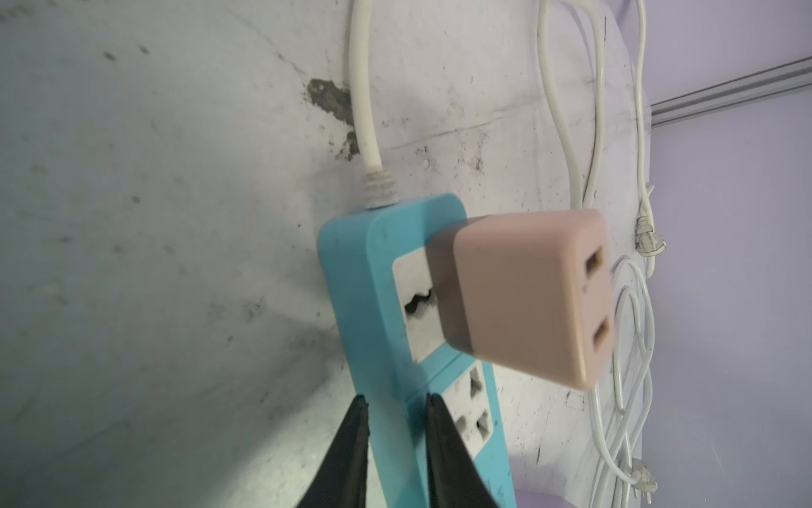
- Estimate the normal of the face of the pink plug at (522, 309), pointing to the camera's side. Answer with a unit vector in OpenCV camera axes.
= (-0.69, 0.31, -0.66)
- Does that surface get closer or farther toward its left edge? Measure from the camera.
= Farther.
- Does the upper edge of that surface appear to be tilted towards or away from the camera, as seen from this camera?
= Towards the camera.
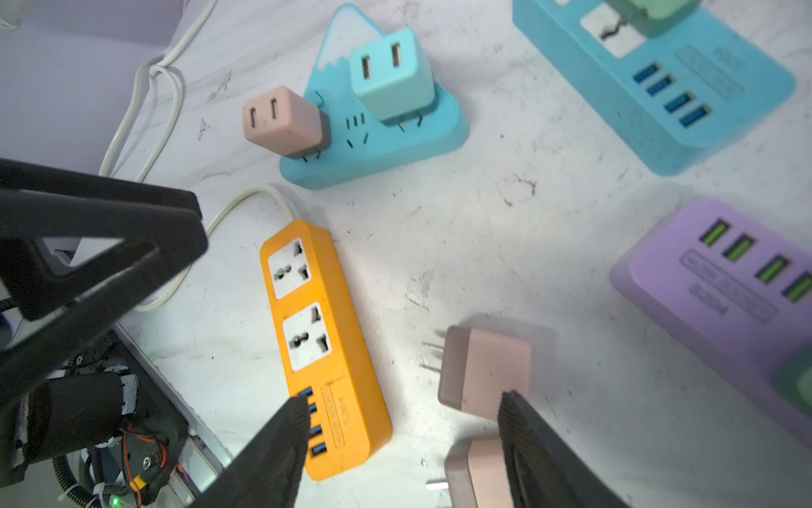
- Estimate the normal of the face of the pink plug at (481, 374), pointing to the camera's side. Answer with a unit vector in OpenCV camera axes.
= (-0.33, -0.19, -0.92)
